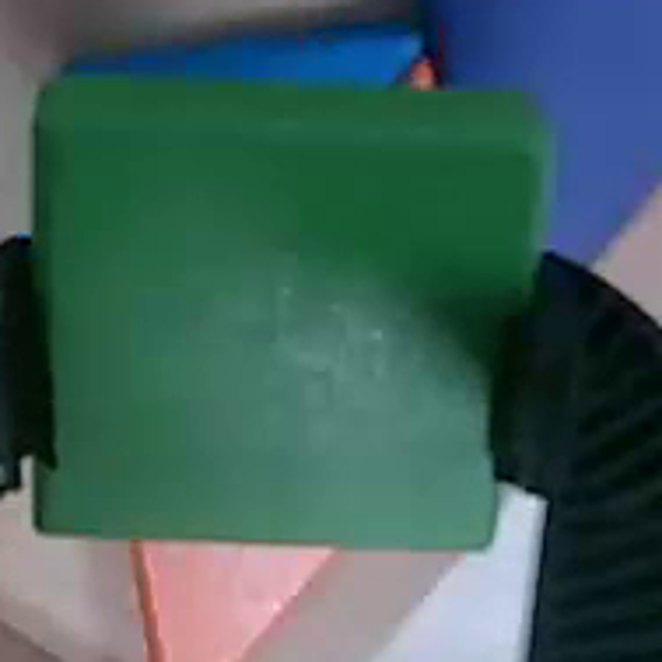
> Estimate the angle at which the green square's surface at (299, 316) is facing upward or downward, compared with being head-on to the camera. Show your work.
Normal (right, down, forward): [0.02, 0.51, -0.86]
Result: 30 deg down
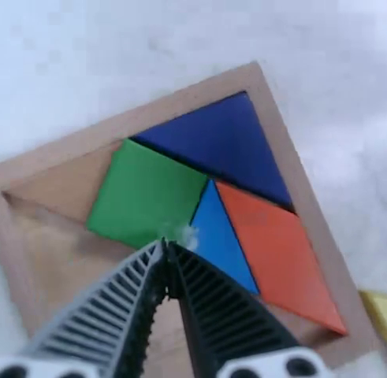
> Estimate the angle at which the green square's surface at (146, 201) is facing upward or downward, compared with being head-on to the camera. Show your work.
Normal (right, down, forward): [0.04, -0.06, -1.00]
Result: 1 deg up
